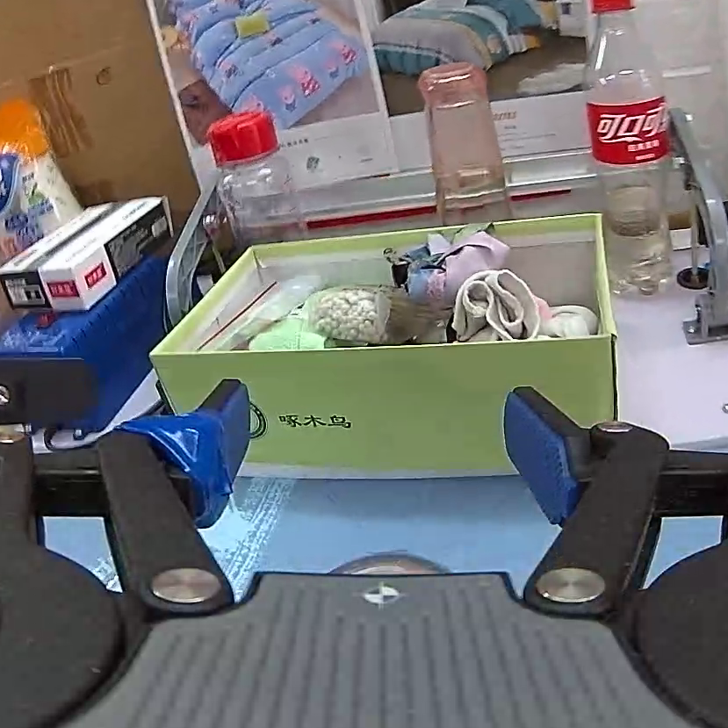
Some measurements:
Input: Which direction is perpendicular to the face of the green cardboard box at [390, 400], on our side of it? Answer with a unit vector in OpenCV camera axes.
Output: (-0.27, 0.58, -0.77)
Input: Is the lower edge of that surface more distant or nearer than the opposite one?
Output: more distant
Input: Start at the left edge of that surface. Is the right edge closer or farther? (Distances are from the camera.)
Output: closer
